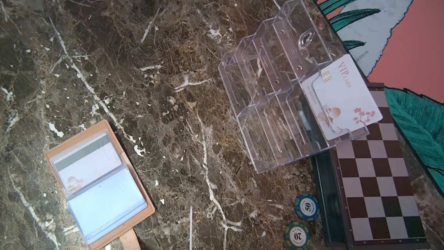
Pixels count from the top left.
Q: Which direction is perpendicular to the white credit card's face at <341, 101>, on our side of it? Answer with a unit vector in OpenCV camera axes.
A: (-0.56, -0.07, -0.83)
